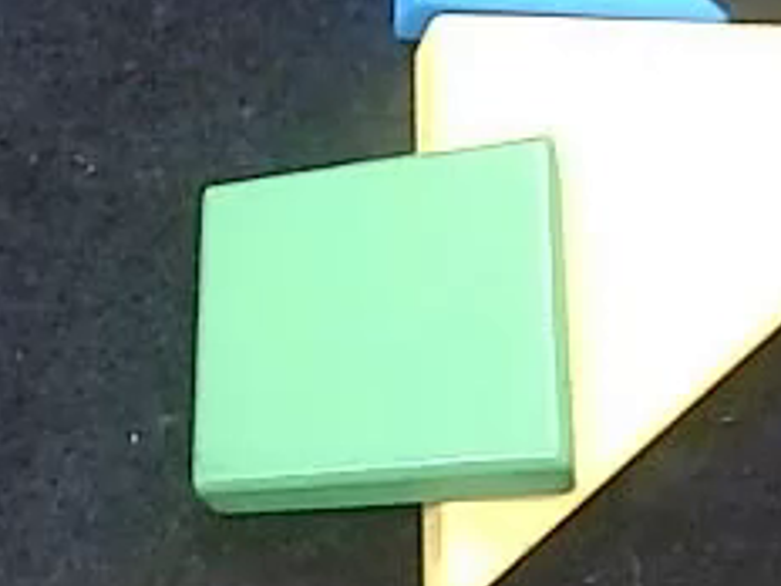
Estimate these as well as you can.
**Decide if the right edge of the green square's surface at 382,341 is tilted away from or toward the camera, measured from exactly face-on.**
toward the camera

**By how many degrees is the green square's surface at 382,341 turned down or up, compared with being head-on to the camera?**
22 degrees up

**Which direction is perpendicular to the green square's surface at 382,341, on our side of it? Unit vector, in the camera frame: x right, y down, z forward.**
(-0.13, -0.40, -0.91)

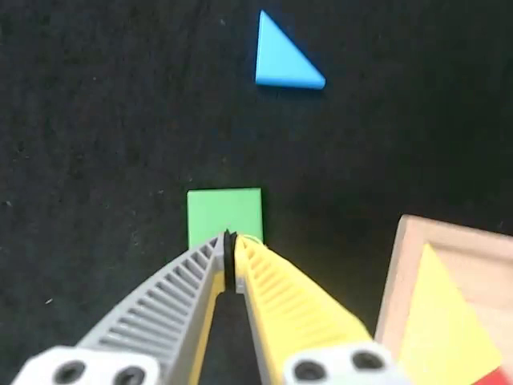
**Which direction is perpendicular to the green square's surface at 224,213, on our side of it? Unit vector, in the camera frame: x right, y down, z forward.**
(0.01, -0.02, -1.00)

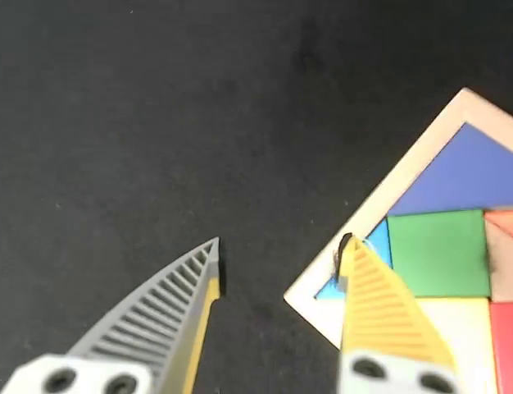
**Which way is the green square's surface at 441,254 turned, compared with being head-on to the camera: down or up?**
down

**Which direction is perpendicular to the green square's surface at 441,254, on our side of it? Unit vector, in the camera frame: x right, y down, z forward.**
(-0.30, 0.08, -0.95)

